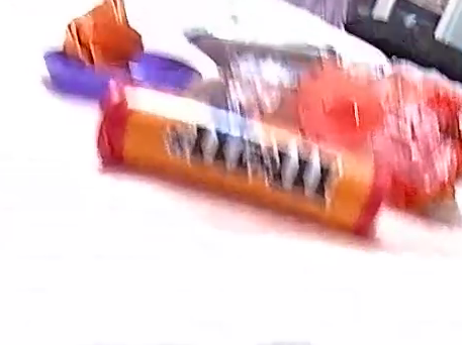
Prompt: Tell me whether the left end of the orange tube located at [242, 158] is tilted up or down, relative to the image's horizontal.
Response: Up

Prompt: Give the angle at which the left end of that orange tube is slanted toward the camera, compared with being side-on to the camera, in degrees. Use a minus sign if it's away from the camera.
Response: -3

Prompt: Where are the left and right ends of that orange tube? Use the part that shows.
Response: [97, 120] and [381, 211]

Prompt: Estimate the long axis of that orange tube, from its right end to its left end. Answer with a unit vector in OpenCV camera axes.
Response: [-0.95, -0.31, 0.07]

